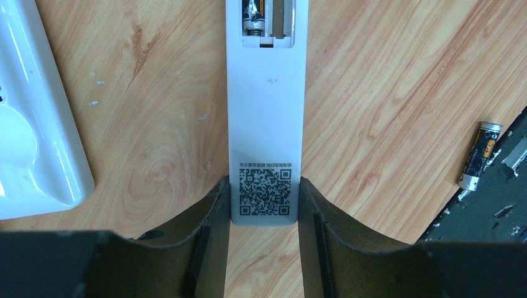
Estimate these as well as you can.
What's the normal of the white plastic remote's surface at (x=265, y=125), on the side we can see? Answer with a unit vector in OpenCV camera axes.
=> x=0.05, y=0.23, z=-0.97
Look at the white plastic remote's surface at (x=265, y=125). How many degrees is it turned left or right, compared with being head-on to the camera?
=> 3° right.
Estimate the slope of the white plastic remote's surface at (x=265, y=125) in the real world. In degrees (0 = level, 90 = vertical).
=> 3°.
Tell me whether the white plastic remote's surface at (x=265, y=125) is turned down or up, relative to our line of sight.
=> Down.
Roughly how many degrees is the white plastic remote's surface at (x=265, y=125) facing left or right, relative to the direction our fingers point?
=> 4° right.
